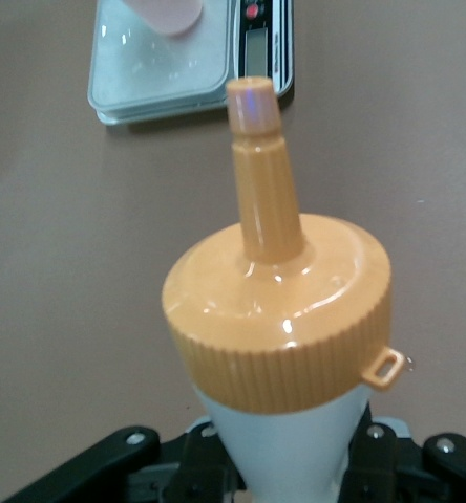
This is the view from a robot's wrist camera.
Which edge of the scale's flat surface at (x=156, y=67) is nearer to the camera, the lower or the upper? lower
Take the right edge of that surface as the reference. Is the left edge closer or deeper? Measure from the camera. deeper
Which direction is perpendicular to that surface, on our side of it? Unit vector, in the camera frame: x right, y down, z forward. [-0.42, -0.19, -0.89]
